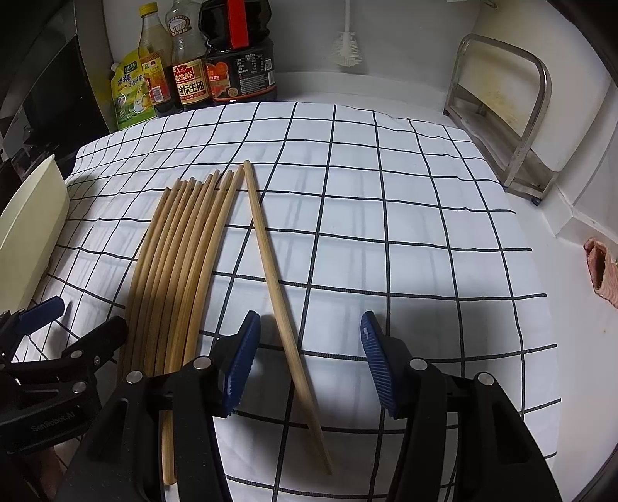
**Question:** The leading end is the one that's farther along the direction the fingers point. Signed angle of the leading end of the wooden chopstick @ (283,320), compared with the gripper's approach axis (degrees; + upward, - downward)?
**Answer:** 44

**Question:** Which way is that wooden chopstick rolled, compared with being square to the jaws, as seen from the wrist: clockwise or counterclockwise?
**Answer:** Counterclockwise.

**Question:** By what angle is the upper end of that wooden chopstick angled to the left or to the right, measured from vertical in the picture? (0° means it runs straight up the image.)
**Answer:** To the left by 15 deg.

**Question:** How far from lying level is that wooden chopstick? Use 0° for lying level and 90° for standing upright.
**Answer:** 0 deg.

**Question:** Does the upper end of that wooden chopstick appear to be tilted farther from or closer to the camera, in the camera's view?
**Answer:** Farther from the camera.

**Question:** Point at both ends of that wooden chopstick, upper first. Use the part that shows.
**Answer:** (246,160) and (332,474)

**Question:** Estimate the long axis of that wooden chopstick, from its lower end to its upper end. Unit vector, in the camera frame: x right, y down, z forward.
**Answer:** [-0.28, -0.79, 0.54]

